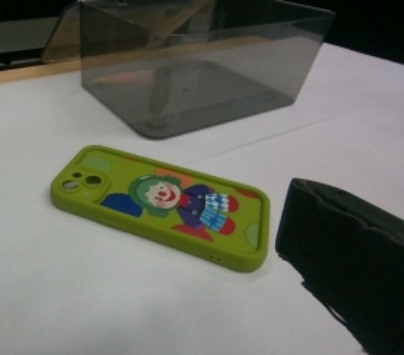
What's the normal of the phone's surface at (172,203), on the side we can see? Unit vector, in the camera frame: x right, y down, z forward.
[0.23, -0.78, -0.58]
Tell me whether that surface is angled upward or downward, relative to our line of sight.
upward
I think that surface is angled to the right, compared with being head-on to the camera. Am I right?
yes
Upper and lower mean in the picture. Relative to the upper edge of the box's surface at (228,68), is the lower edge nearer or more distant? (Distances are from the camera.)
more distant
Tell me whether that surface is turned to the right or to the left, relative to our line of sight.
to the right
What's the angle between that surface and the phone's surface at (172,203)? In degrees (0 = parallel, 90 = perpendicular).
90°
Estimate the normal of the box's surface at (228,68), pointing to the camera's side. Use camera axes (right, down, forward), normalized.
[0.65, 0.56, -0.51]
